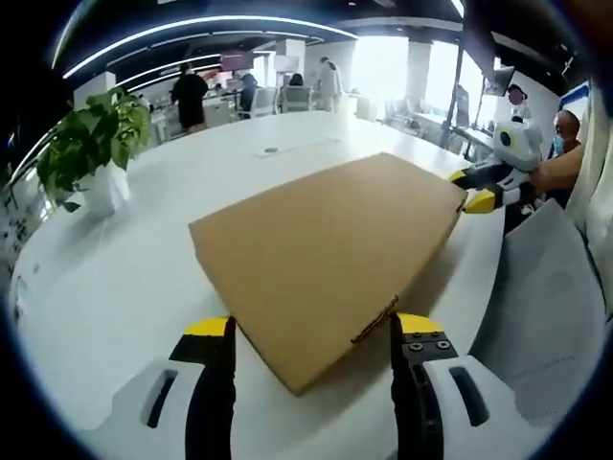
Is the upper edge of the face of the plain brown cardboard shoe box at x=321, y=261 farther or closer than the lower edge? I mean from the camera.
farther
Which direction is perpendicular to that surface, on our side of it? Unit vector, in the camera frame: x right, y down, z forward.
x=0.00, y=-0.75, z=-0.66
